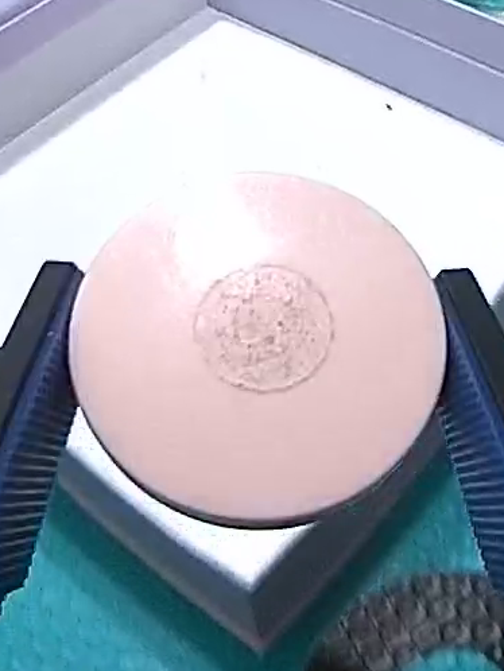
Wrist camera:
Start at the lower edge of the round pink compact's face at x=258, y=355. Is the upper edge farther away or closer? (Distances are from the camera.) Farther away.
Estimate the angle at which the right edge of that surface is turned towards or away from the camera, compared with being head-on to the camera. 1 degree away.
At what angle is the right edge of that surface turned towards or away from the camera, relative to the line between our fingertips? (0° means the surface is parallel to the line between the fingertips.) 1 degree towards.
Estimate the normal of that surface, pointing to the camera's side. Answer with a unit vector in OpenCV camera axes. [0.01, -0.33, -0.94]
